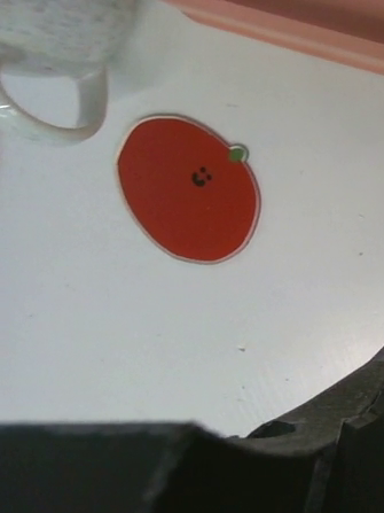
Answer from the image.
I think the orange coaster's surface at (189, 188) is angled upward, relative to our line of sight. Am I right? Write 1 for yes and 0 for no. 0
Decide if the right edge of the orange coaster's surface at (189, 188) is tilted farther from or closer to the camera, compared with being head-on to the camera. closer
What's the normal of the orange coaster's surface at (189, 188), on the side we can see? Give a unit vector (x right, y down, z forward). x=-0.58, y=0.24, z=-0.78
